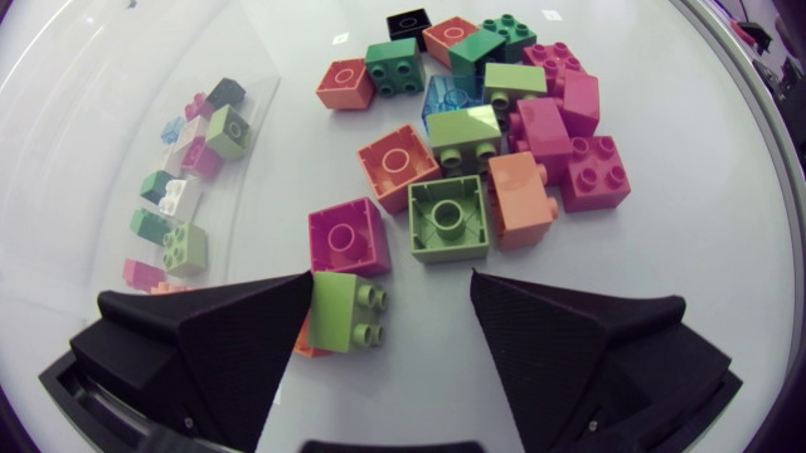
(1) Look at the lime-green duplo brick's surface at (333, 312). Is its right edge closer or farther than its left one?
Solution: closer
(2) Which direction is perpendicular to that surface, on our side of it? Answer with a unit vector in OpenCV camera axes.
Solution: (-0.24, -0.32, -0.92)
